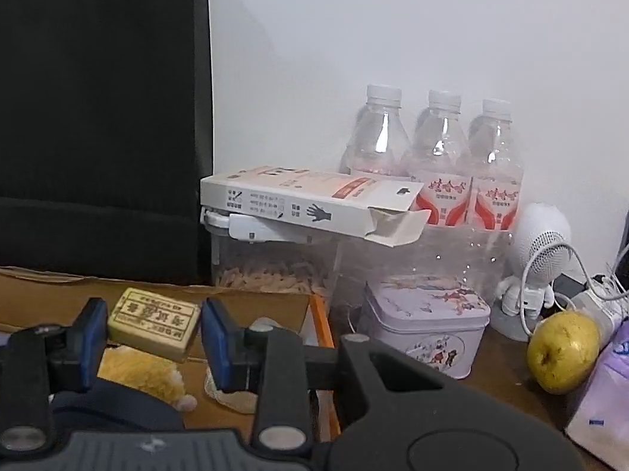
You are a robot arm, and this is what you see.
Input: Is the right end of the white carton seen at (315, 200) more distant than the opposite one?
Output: No
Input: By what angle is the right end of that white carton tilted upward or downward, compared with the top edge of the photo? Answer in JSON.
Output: {"direction": "down", "degrees": 9}
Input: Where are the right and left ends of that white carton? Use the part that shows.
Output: (427, 219) and (201, 183)
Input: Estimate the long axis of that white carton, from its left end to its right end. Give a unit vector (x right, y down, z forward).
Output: x=0.95, y=0.18, z=-0.24
